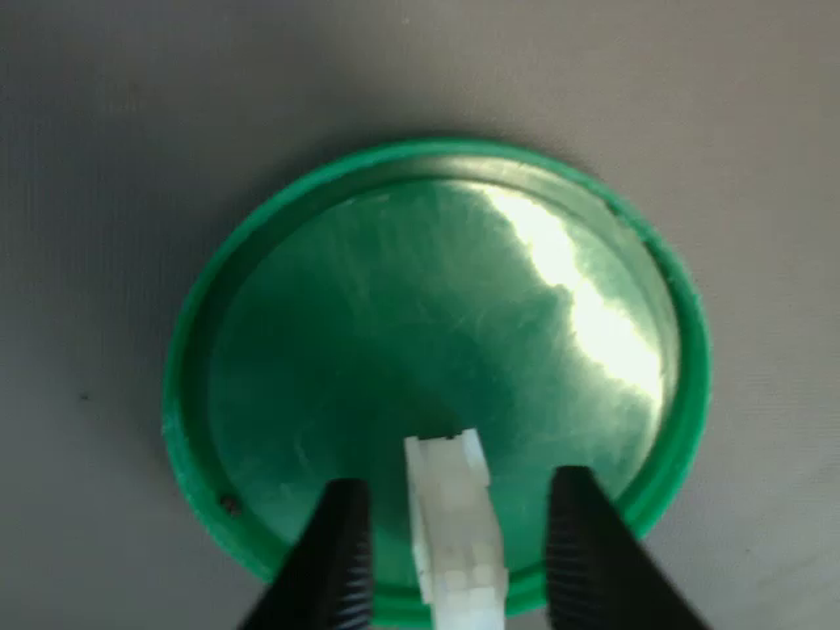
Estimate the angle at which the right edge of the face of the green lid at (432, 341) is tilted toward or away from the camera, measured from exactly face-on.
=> 6 degrees away from the camera
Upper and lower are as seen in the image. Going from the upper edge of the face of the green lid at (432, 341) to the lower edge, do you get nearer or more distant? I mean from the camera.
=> more distant
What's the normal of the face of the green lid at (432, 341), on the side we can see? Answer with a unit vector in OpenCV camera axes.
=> (0.08, 0.39, -0.92)
